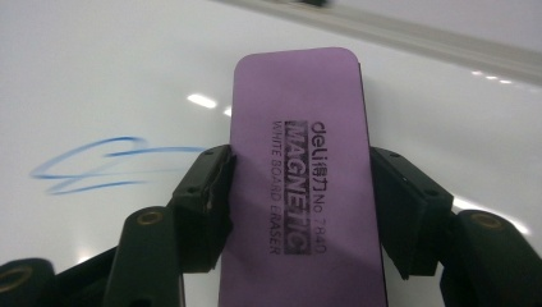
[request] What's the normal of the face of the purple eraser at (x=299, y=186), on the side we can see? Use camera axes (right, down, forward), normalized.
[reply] x=-0.11, y=-0.30, z=-0.95
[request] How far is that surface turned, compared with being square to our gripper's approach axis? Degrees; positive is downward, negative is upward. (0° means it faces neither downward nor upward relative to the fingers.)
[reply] -36
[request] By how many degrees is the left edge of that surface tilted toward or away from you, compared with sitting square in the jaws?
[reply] 7 degrees away
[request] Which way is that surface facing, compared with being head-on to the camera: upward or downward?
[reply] Up
